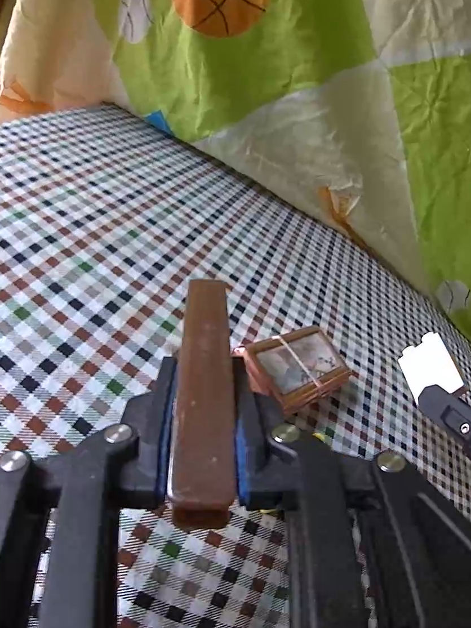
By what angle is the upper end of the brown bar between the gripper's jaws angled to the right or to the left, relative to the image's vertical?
Right by 2°.

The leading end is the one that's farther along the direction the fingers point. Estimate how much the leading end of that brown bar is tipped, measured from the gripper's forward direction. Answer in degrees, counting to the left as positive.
-2

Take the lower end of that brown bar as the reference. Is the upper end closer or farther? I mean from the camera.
Farther.

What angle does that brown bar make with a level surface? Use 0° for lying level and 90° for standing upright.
9°.

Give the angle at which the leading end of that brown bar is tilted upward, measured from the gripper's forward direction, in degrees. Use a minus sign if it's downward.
15

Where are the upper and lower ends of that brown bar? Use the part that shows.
column 208, row 280 and column 200, row 528

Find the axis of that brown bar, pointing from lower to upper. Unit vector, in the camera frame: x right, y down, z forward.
(-0.05, -0.59, 0.81)

